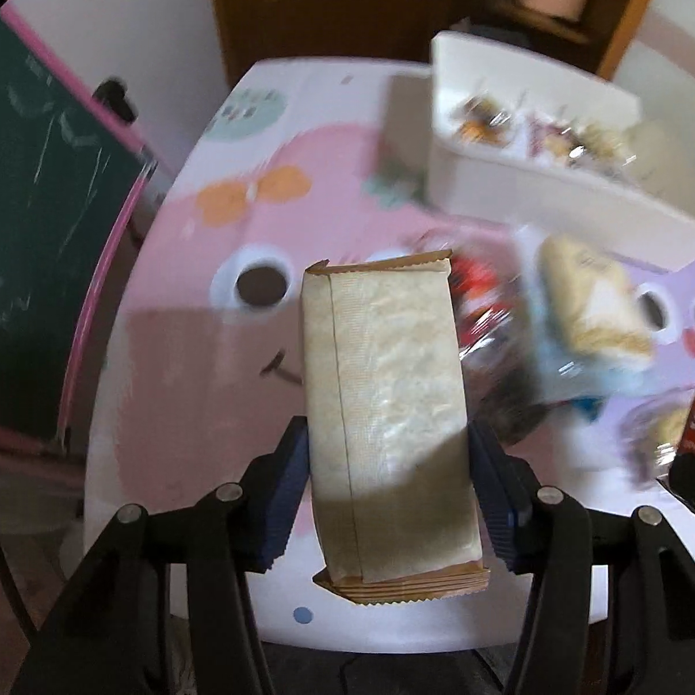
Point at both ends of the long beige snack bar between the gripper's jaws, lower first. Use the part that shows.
x=393, y=584 and x=377, y=254

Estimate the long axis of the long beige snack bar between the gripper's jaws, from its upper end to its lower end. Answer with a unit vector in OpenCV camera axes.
(0.02, 0.98, -0.22)

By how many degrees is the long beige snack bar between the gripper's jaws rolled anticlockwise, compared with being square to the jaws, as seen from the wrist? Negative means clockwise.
3

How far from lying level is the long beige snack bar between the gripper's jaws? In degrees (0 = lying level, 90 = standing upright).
8 deg.

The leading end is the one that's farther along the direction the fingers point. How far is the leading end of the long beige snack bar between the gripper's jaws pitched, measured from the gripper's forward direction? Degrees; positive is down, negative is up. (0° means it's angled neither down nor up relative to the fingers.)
-61

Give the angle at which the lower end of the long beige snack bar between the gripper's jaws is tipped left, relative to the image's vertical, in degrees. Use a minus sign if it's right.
-3

